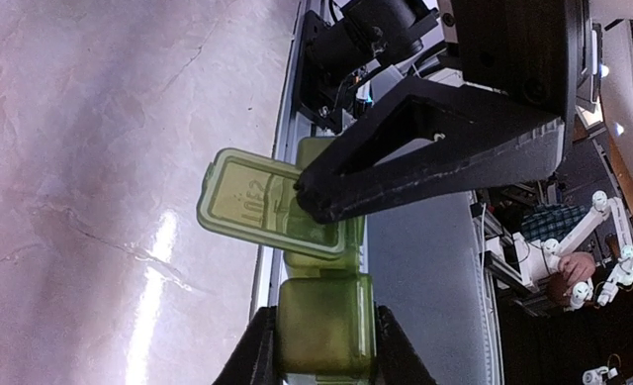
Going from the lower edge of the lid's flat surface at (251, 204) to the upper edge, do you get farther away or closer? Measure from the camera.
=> Farther away
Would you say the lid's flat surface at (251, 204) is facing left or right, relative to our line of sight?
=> Right
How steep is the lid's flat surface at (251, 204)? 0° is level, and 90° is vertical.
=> 26 deg
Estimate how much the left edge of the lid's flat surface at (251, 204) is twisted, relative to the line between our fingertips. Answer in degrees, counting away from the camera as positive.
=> -22
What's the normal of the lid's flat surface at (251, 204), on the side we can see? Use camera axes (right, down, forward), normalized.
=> [0.36, -0.47, -0.81]
